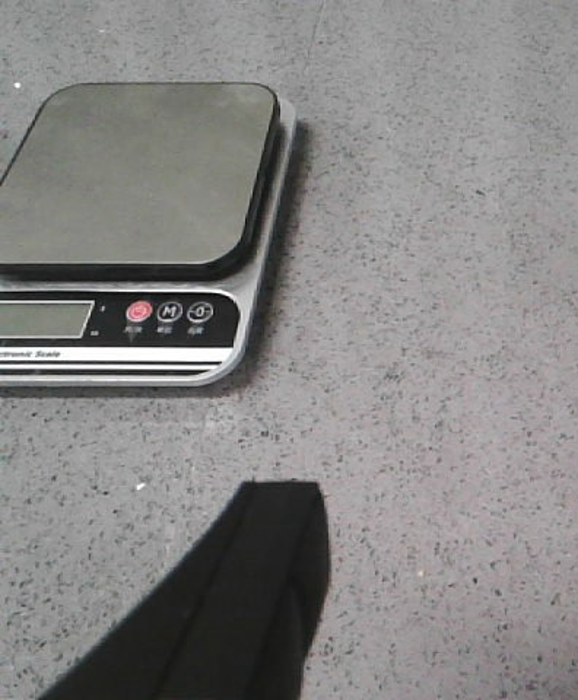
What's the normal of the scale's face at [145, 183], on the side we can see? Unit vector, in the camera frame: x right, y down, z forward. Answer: x=-0.21, y=-0.55, z=-0.81
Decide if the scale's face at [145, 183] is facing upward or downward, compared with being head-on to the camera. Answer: up
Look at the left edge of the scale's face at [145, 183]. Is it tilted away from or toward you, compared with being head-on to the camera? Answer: away
